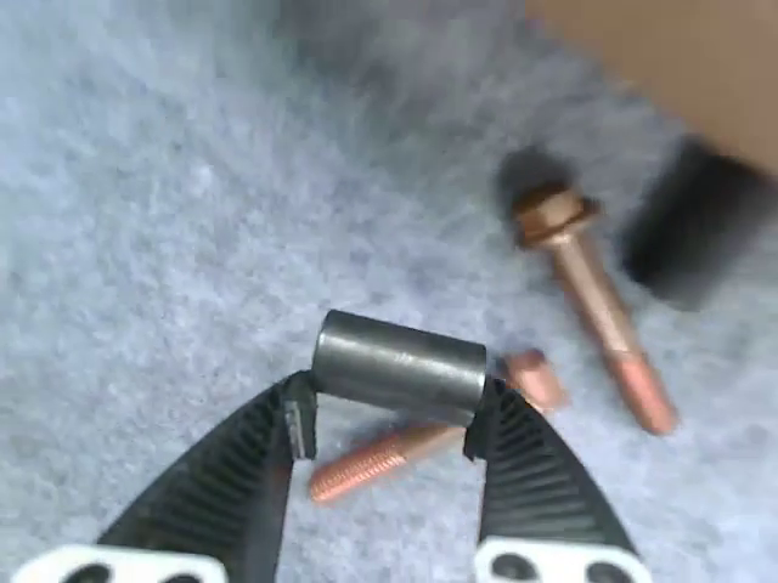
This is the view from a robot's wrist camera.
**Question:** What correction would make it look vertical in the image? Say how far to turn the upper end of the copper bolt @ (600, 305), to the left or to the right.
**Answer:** turn it to the right by 27°

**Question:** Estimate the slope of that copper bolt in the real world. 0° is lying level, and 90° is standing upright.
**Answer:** 2°

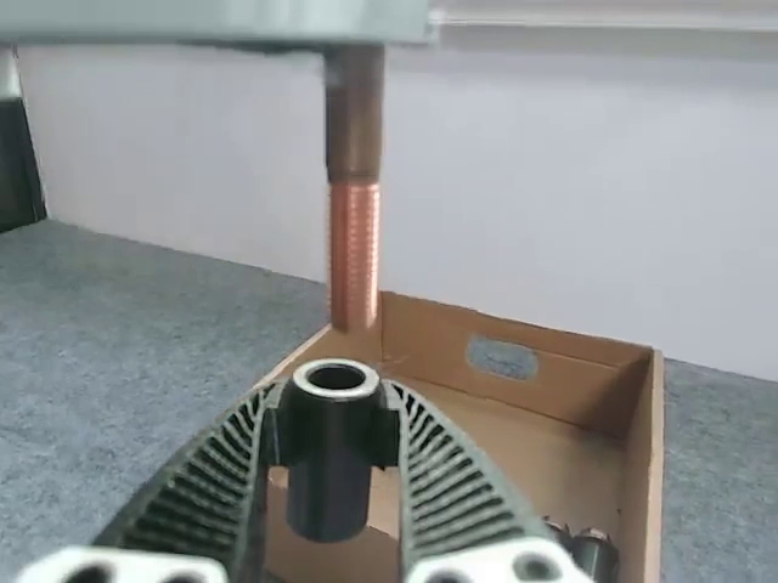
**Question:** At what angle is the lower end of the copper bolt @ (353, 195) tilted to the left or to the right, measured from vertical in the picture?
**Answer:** to the left by 1°

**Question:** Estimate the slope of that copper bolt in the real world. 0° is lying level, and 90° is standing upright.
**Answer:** 89°

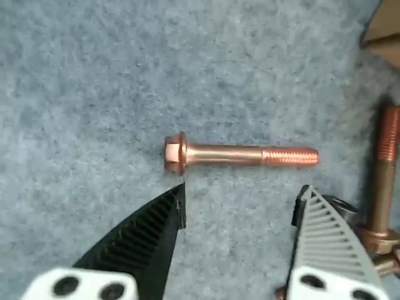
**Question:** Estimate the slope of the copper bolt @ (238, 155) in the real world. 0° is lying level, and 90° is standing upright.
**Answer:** 2°

